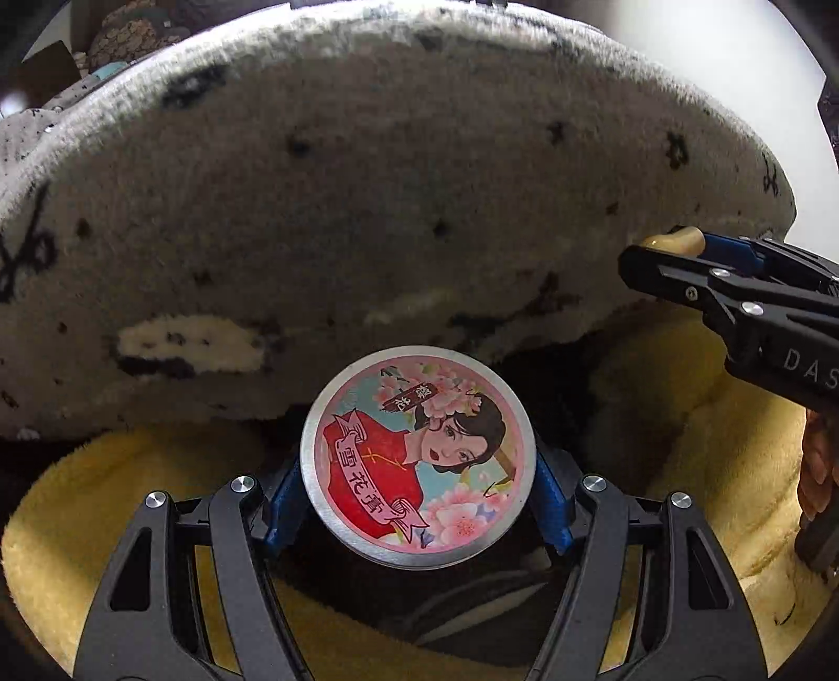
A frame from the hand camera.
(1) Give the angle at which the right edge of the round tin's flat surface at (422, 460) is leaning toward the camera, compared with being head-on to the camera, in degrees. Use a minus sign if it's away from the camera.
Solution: -3
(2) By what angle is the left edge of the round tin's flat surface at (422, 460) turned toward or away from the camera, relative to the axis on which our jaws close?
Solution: 2° toward the camera.
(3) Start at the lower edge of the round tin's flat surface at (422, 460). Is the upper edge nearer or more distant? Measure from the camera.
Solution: More distant.
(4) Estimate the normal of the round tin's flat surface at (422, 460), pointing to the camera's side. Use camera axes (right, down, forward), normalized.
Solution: x=0.04, y=-0.59, z=-0.81
